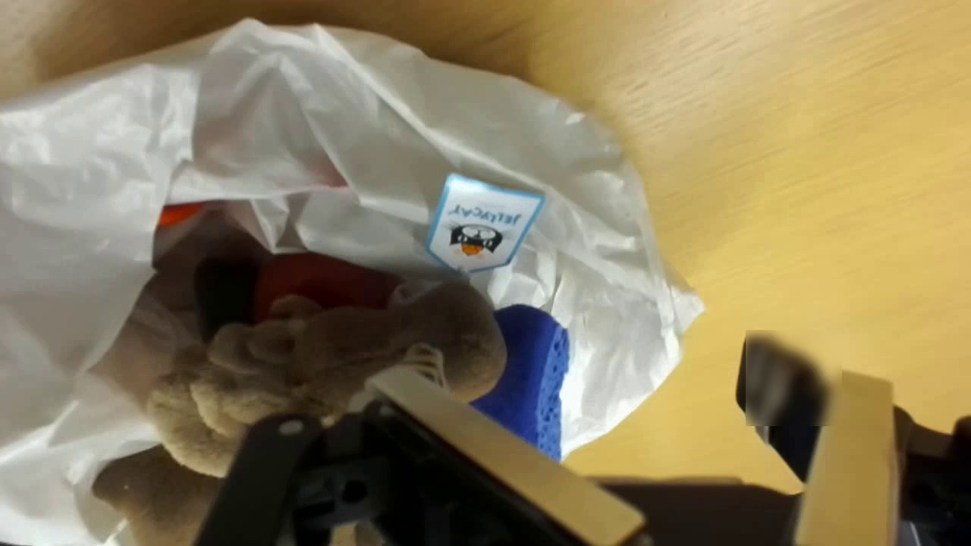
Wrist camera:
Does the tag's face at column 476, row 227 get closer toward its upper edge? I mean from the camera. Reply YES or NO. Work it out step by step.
Normal (right, down, forward): [-0.03, 0.82, -0.57]
Result: YES
